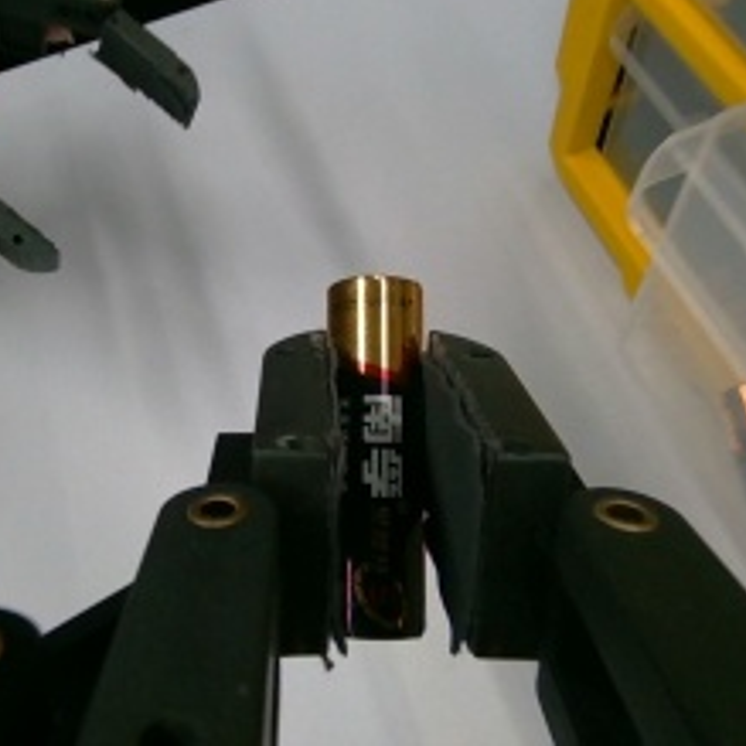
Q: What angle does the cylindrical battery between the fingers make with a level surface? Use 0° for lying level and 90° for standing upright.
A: 9°.
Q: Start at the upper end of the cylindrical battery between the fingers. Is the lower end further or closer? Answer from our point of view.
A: Closer.
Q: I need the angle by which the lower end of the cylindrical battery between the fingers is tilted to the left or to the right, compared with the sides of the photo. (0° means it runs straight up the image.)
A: Right by 1°.
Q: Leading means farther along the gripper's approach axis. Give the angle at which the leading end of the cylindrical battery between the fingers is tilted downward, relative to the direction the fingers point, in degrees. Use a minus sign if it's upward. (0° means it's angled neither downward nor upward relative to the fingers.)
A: -53
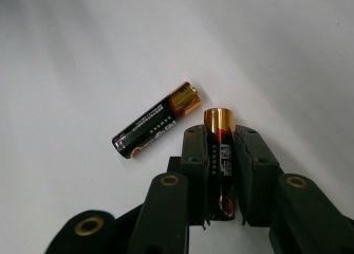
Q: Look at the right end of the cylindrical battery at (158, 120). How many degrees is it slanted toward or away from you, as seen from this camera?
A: Toward by 5°.
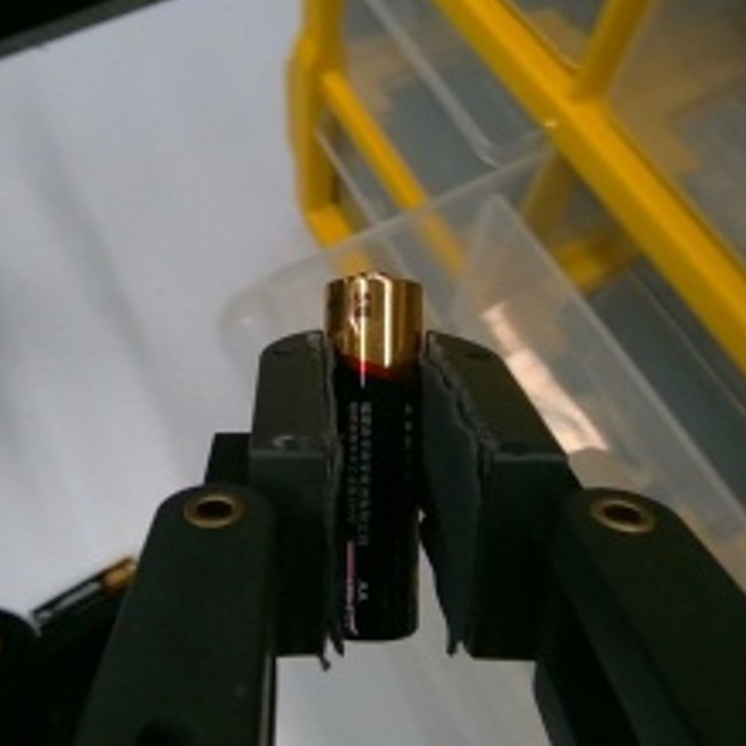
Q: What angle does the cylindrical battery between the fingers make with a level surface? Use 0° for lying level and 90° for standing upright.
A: 15°.
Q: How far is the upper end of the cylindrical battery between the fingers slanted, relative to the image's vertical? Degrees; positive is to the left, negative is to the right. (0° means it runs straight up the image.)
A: 1
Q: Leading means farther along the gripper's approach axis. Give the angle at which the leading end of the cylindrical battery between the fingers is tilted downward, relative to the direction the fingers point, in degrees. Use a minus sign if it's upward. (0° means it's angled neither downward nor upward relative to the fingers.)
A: -62
